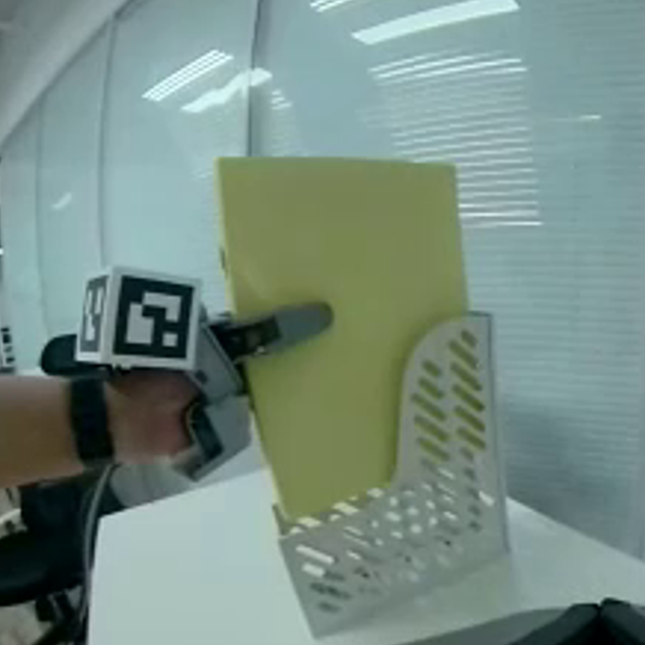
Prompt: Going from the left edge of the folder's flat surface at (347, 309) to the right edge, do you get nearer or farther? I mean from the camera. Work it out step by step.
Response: Normal (right, down, forward): [0.24, 0.05, -0.97]
Result: Farther.

